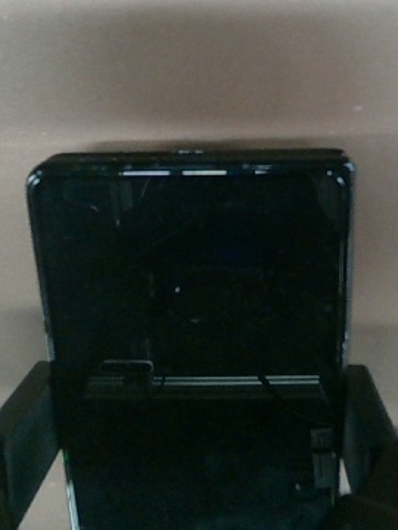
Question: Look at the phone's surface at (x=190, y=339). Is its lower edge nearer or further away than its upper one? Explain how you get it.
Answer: Normal (right, down, forward): [-0.07, 0.37, -0.92]
Result: Further away.

